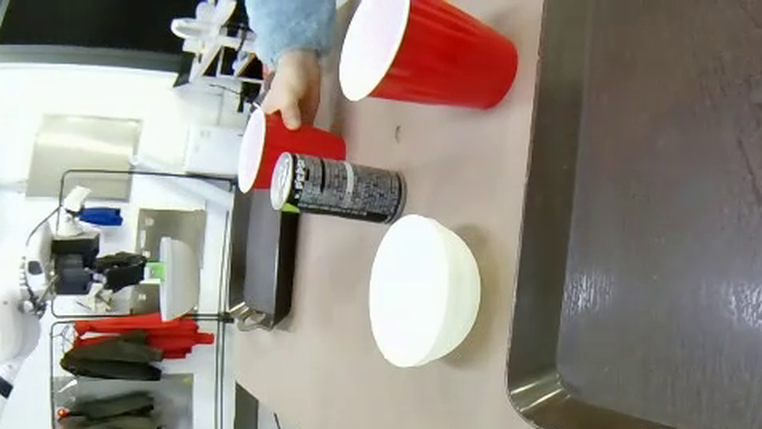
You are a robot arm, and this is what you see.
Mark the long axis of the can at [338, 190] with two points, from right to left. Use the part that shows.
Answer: [405, 201] and [272, 180]
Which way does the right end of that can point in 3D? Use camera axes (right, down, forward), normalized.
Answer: x=0.87, y=0.14, z=0.48
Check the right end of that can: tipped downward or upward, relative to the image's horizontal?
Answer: Down
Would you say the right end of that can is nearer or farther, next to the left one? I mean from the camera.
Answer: Farther
